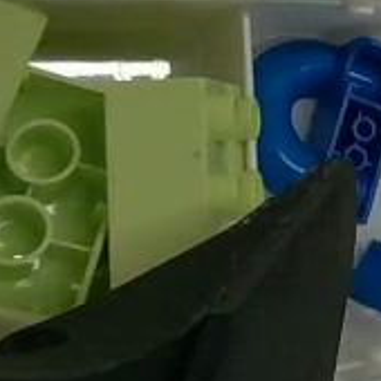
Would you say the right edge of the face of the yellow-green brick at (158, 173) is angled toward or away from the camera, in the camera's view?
toward the camera

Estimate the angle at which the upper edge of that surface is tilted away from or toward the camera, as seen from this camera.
2 deg toward the camera

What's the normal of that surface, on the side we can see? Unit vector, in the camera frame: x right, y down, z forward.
(-0.21, 0.05, -0.98)

